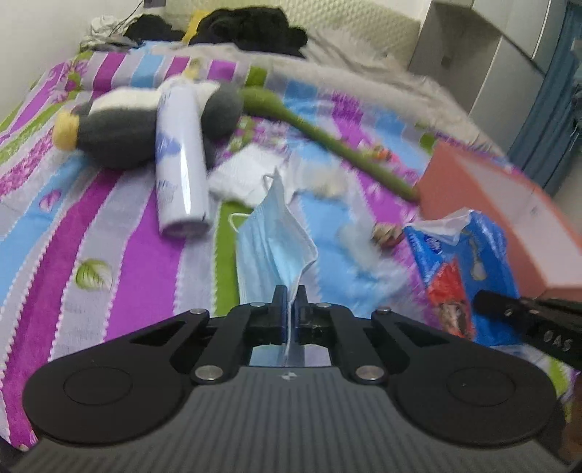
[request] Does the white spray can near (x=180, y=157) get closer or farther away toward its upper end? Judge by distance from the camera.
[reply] farther away
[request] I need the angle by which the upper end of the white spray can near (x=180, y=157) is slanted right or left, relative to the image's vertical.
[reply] left by 2°
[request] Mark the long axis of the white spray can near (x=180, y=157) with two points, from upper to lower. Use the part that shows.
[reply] (x=180, y=77) and (x=186, y=237)
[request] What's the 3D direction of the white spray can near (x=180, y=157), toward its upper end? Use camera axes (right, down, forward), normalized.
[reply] x=-0.23, y=-0.93, z=0.28
